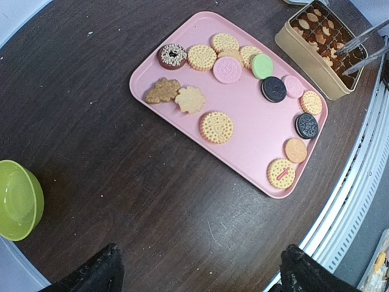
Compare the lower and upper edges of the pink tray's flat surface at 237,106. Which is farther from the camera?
The upper edge.
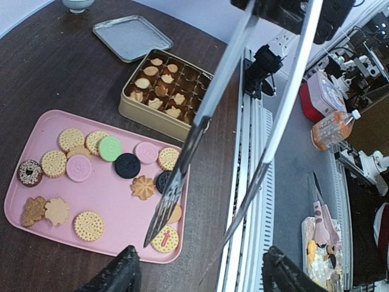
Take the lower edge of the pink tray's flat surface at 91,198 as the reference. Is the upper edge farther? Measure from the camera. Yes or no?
Yes.
